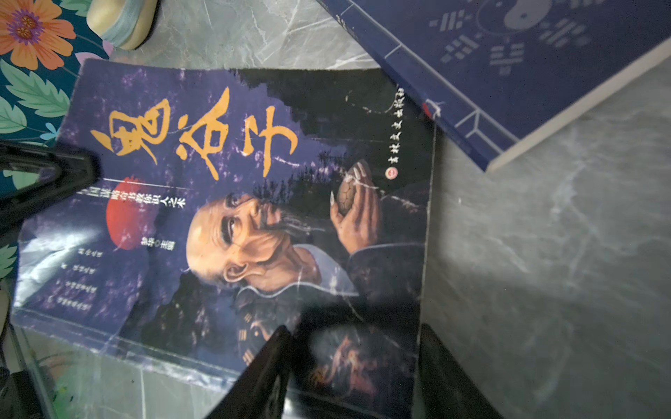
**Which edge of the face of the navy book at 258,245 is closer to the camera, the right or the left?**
Right

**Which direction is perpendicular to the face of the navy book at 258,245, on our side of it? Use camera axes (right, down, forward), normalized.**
x=-0.27, y=-0.19, z=-0.94

